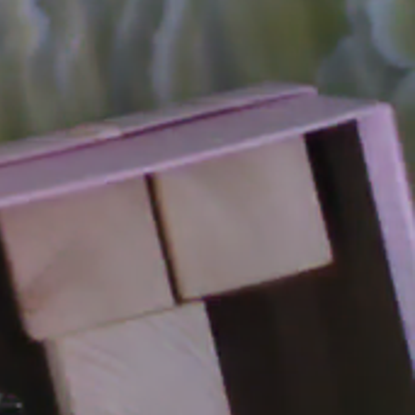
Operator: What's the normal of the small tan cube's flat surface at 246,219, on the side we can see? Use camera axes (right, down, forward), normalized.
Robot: [0.44, 0.20, -0.88]
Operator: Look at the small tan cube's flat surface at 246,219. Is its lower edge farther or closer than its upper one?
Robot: Farther
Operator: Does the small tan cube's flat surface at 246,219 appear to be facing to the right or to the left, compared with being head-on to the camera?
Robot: Right
